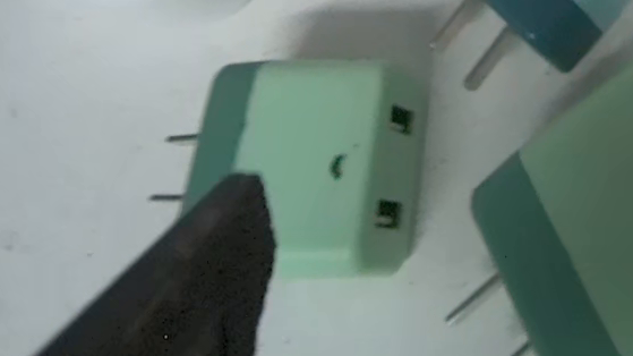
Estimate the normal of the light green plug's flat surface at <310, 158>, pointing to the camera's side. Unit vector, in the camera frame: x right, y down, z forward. (-0.48, -0.10, -0.87)
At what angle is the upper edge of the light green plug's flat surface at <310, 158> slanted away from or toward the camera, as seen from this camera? Away by 8°
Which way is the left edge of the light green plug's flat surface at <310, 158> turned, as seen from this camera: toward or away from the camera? Away
